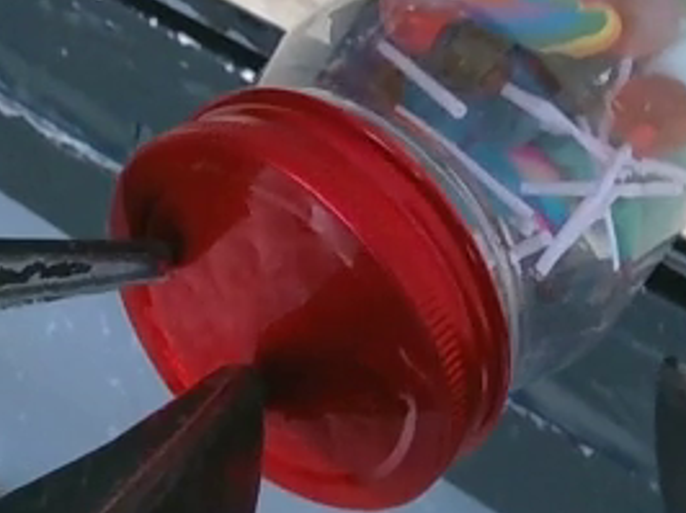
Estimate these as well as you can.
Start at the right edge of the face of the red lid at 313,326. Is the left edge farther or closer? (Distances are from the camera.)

Farther

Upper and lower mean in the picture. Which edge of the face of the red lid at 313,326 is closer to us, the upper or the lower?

Upper

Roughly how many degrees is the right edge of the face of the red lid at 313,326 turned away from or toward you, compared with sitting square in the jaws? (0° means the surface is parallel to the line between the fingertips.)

29 degrees toward

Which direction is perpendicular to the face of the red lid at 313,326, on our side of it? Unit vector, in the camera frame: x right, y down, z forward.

[-0.58, 0.40, -0.71]

